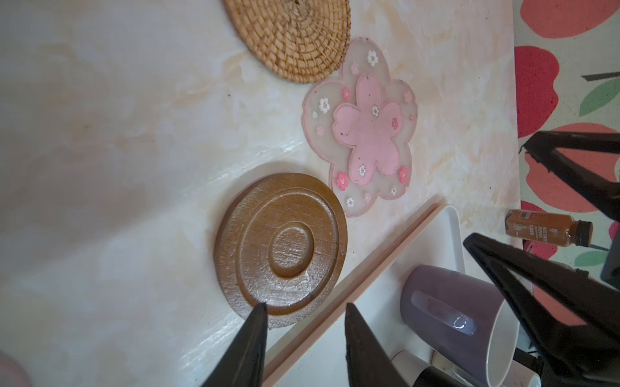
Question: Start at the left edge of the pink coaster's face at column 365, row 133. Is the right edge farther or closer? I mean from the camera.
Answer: farther

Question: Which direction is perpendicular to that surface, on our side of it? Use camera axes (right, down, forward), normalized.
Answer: [0.55, 0.10, -0.83]

